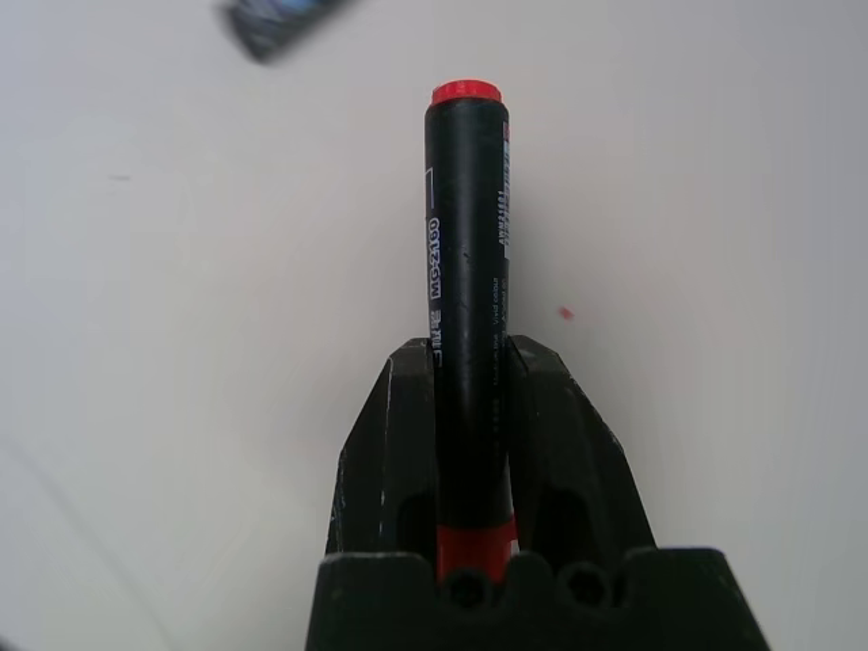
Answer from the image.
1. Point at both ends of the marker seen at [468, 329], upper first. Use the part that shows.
[461, 80] and [475, 580]
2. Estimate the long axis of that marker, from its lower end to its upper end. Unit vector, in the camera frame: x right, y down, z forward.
[-0.03, -1.00, -0.07]
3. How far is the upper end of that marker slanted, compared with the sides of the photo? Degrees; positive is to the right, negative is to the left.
-2
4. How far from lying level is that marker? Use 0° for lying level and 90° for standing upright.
2°
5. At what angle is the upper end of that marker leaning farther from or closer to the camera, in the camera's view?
6° closer to the camera
